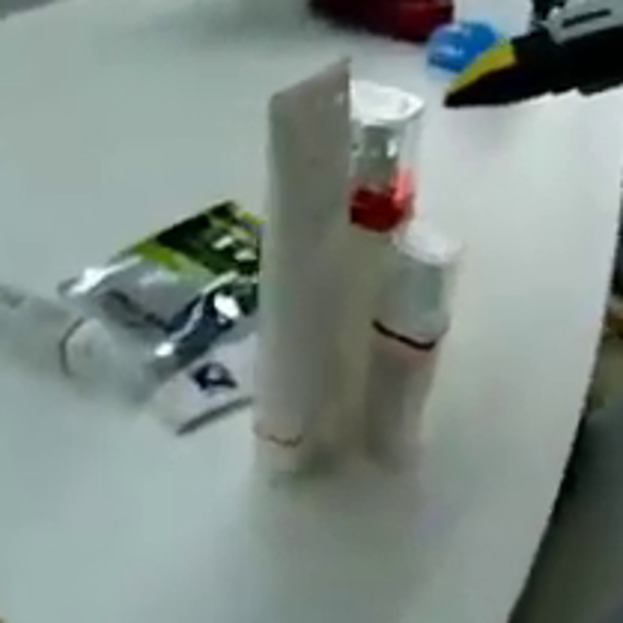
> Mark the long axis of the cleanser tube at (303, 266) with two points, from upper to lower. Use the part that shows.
(309, 58) and (284, 474)
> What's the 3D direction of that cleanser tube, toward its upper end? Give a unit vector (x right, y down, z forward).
x=0.08, y=-0.80, z=-0.60
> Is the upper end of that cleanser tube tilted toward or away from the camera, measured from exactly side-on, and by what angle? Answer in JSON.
{"direction": "toward", "degrees": 37}
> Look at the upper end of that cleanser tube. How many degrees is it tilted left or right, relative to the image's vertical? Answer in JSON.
{"direction": "right", "degrees": 3}
